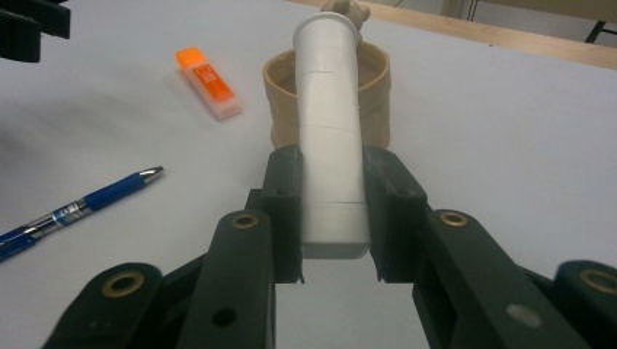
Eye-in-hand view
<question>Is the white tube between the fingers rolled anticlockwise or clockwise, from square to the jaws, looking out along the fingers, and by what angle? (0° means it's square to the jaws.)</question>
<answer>2 degrees anticlockwise</answer>
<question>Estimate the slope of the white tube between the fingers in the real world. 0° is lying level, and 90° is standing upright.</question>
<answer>16 degrees</answer>
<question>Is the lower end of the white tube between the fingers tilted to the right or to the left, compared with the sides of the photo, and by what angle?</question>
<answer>4 degrees to the right</answer>
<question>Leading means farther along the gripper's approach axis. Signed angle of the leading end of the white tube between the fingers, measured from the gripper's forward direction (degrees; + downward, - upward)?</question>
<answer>-46</answer>
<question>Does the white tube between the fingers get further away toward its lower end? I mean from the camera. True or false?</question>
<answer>False</answer>
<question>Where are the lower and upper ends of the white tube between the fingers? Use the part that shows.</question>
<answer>[338, 258] and [322, 12]</answer>
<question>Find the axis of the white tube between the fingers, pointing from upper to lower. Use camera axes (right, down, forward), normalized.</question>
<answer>[0.03, 0.90, -0.43]</answer>
